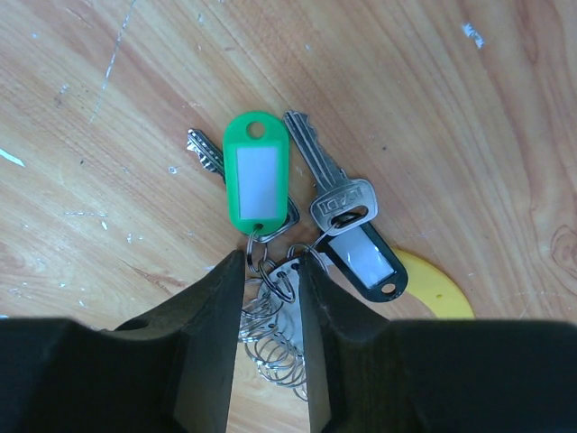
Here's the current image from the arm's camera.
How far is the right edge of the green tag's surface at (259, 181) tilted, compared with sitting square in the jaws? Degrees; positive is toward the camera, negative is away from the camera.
-5
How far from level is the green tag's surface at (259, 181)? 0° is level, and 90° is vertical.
4 deg
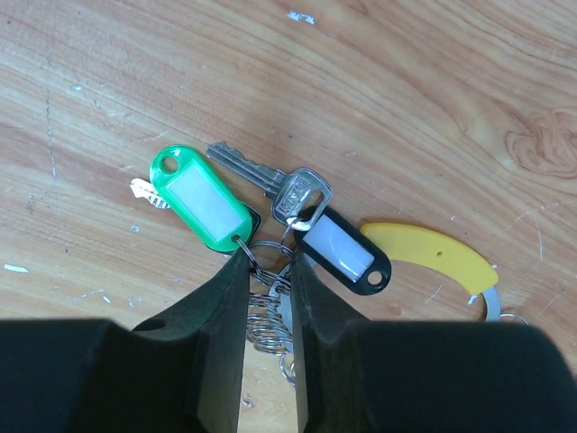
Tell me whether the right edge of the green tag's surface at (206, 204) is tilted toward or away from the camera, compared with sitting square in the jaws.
away
